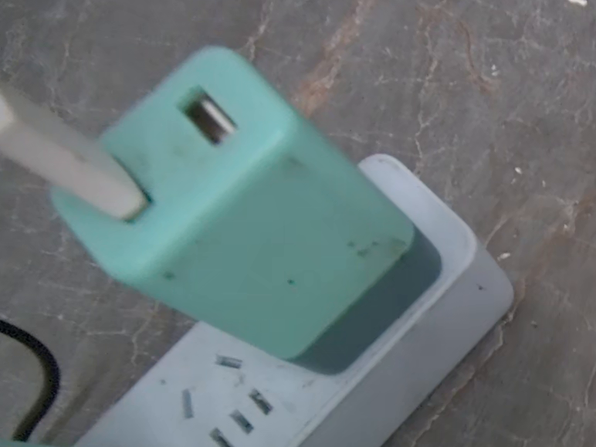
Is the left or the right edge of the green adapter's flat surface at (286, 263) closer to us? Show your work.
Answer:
Normal (right, down, forward): x=0.38, y=0.48, z=-0.79
Result: left
